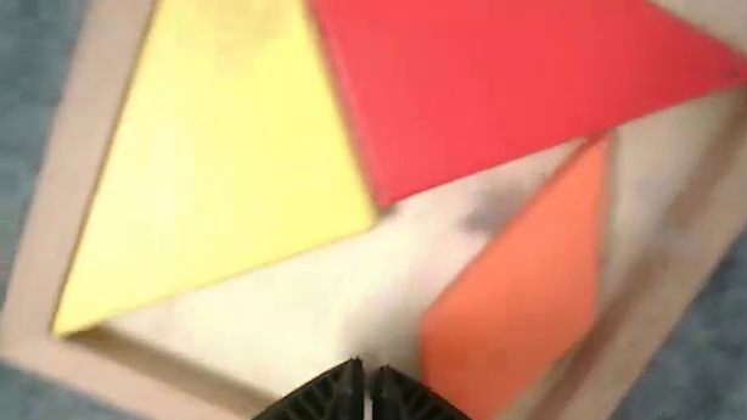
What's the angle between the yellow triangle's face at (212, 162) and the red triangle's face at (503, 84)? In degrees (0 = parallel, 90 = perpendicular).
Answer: 1 degree
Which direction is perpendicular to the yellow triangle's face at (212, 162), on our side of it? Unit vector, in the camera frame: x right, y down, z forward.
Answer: [-0.05, 0.18, -0.98]
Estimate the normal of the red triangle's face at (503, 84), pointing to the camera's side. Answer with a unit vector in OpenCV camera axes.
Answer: [-0.04, 0.19, -0.98]
